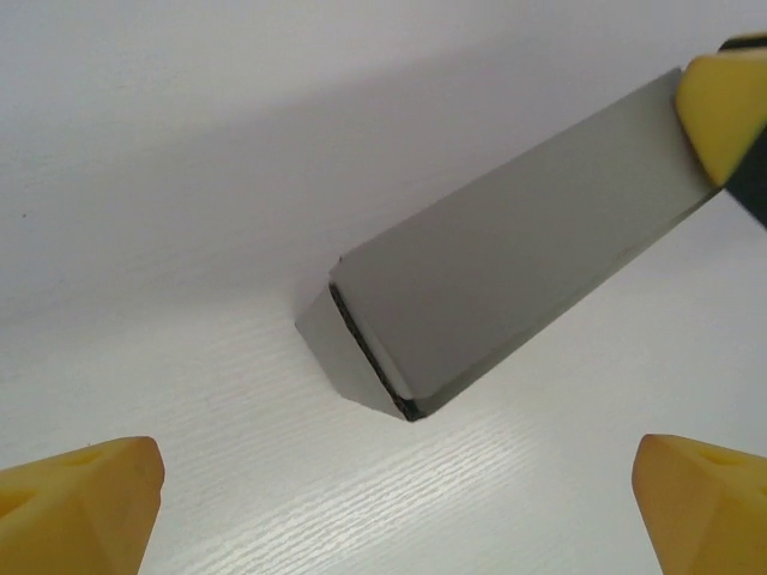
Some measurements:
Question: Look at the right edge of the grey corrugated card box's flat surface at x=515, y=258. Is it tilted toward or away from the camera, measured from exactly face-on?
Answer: Away from the camera.

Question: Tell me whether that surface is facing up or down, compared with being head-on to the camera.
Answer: Up.

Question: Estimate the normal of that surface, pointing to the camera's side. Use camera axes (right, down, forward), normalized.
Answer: [0.16, -0.19, -0.97]

